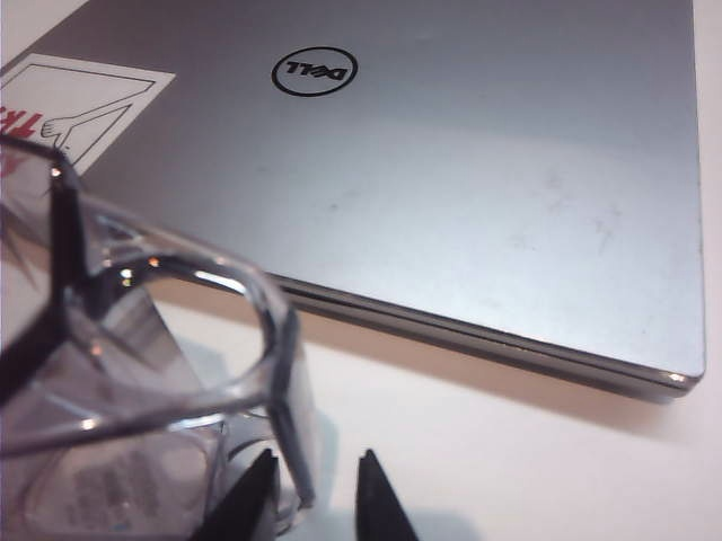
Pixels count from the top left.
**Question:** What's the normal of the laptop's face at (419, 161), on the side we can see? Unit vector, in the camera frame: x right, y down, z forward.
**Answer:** x=-0.08, y=-0.59, z=-0.80

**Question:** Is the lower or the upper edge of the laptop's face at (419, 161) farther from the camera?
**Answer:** Upper.

